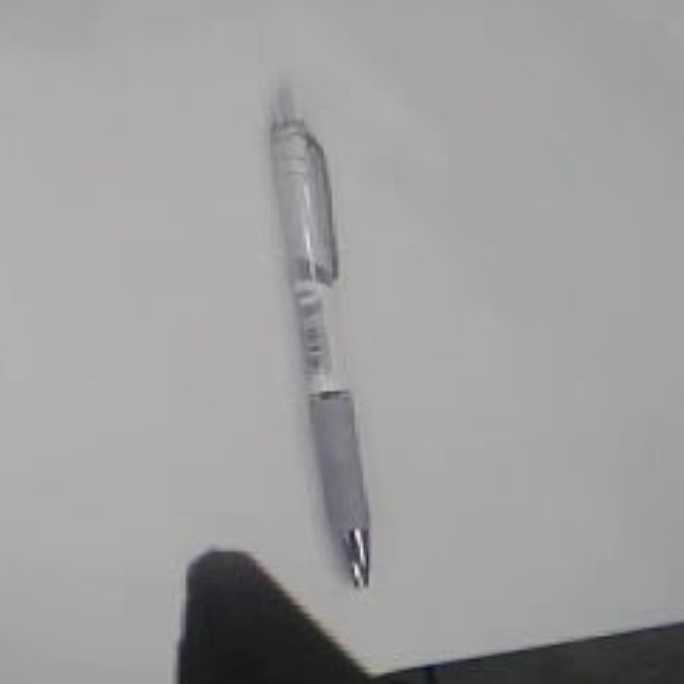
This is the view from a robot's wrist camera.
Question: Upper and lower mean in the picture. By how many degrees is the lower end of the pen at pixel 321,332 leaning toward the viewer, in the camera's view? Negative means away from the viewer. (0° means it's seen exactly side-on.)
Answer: 9

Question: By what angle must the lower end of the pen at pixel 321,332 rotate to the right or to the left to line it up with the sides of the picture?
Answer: turn it to the left by 8°

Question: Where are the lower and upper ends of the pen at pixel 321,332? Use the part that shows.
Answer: 356,587 and 288,84

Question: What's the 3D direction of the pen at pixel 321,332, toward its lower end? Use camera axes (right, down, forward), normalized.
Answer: x=0.12, y=0.98, z=-0.15

